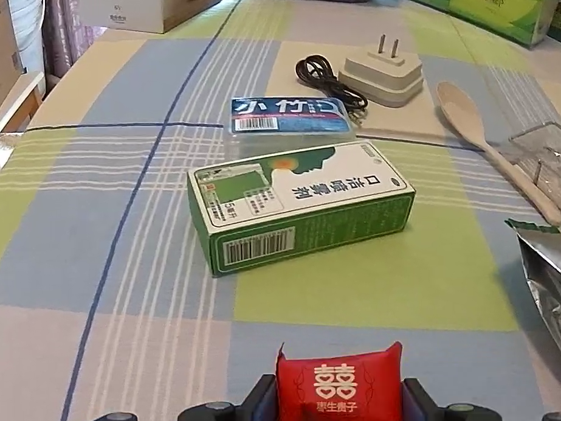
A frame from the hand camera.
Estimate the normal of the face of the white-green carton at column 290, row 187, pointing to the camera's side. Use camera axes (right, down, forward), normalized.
[0.04, -0.75, -0.66]
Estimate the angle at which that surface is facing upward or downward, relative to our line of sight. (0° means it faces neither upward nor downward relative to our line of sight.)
Up by 52°
